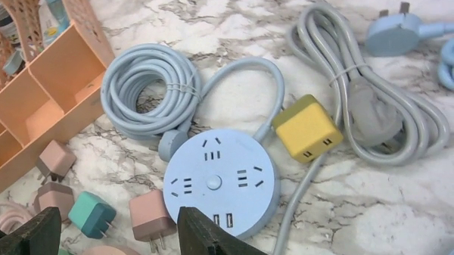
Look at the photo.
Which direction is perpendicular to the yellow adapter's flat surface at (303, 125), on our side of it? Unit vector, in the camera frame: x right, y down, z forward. x=-0.55, y=-0.30, z=-0.78
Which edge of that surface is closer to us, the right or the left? Right.
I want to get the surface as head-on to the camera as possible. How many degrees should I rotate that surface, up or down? Turn it down by 19 deg.
